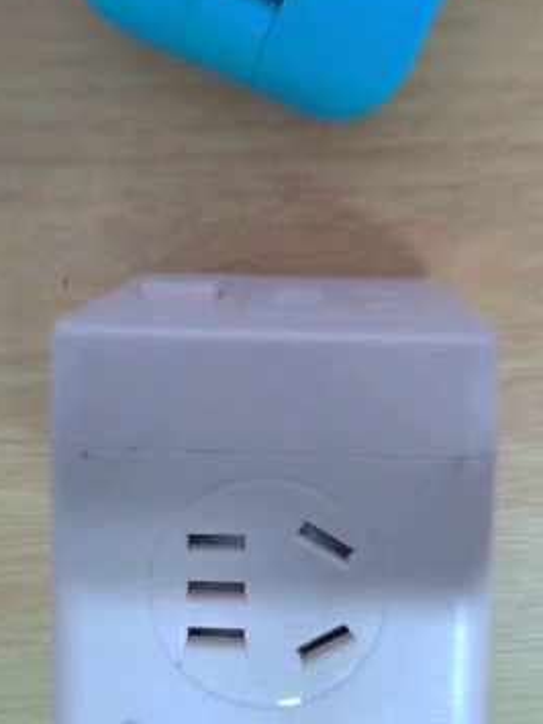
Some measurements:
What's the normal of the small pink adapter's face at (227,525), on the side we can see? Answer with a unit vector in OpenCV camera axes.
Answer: [-0.05, 0.22, -0.98]
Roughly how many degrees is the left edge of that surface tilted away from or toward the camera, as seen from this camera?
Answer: Away by 6 deg
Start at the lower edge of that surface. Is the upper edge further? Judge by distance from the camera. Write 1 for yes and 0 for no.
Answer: 0
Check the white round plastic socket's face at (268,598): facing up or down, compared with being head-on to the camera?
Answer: Down
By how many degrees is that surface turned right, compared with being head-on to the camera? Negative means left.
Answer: -4
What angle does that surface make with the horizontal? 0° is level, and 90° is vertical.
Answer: 1 deg
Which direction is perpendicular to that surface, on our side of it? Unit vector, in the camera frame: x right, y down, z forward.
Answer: [-0.06, 0.23, -0.97]
